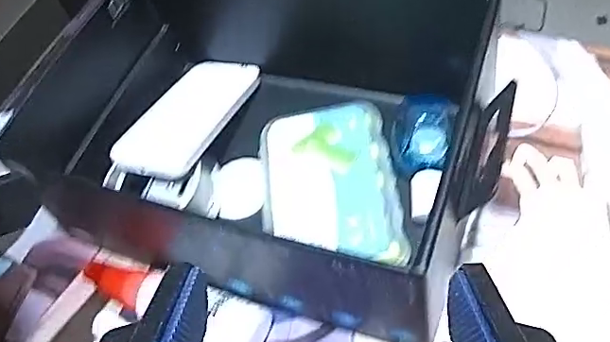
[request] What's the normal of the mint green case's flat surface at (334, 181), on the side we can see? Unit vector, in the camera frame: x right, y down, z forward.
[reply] [-0.21, -0.56, -0.80]
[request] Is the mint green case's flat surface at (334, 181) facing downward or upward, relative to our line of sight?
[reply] upward
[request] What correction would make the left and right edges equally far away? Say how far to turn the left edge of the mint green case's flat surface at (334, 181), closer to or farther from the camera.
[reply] turn it 12 deg closer to the camera
